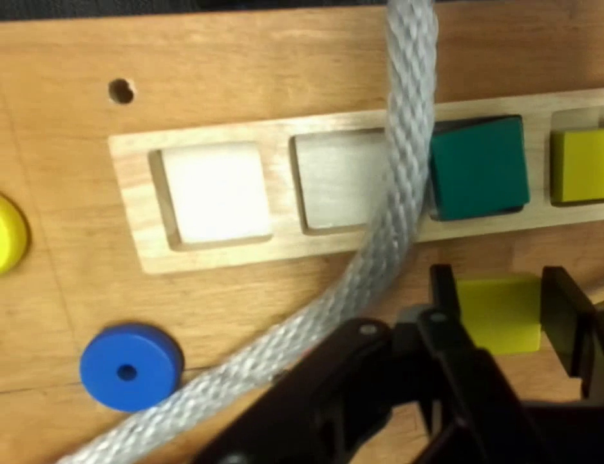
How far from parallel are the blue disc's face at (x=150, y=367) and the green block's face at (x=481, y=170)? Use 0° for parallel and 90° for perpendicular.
4°.
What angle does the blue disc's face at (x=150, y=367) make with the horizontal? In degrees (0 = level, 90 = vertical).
3°.
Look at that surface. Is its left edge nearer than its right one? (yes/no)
No.
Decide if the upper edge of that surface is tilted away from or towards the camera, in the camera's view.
Towards.
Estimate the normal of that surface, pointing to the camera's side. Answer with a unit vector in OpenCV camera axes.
[-0.09, 0.21, -0.97]
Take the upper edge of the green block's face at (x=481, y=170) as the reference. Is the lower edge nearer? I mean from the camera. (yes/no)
No.
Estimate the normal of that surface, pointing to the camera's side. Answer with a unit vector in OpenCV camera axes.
[-0.10, 0.28, -0.95]
